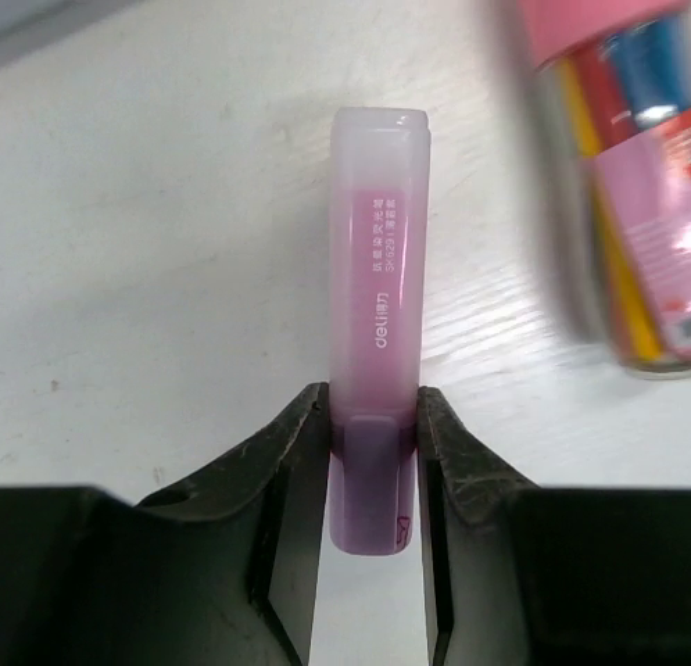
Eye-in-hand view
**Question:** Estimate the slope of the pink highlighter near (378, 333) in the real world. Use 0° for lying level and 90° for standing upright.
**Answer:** 1°

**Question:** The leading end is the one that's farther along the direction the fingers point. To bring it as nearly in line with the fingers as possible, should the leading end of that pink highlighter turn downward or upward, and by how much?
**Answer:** turn it 50° downward

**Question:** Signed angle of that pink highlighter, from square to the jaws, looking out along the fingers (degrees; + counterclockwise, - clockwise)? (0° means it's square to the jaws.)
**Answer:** -3

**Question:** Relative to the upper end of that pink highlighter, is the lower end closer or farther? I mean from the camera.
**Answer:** farther

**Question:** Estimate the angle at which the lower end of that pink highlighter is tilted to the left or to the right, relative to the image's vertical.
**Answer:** 2° to the left

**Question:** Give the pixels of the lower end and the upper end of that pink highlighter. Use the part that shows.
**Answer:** (372, 555) and (385, 108)

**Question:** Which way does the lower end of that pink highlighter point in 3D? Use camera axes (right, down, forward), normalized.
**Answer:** [-0.02, 0.98, 0.19]

